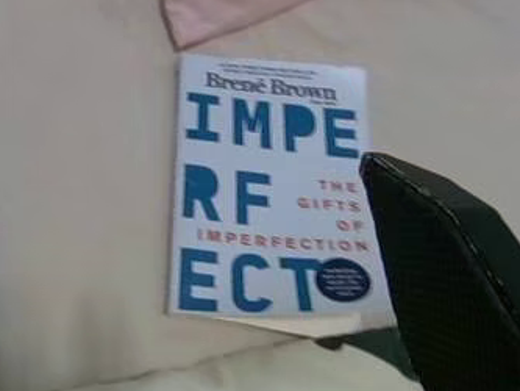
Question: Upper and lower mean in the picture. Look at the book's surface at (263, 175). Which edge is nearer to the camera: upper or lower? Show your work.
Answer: Normal (right, down, forward): (0.25, -0.38, -0.89)
Result: lower

